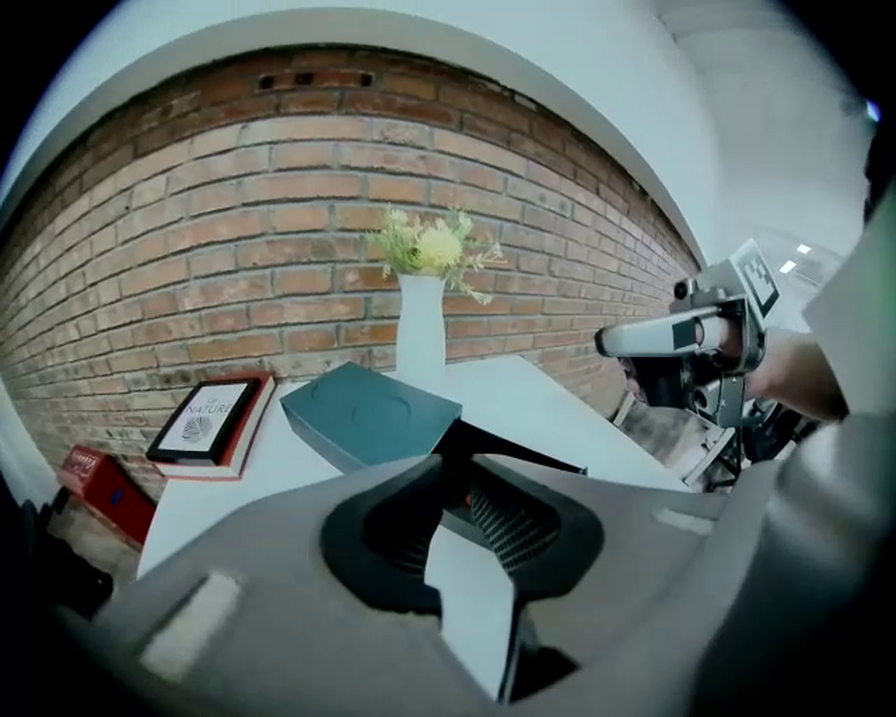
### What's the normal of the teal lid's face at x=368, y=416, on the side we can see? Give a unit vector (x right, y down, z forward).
x=0.08, y=-0.88, z=-0.48

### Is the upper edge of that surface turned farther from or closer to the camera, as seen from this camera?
farther from the camera

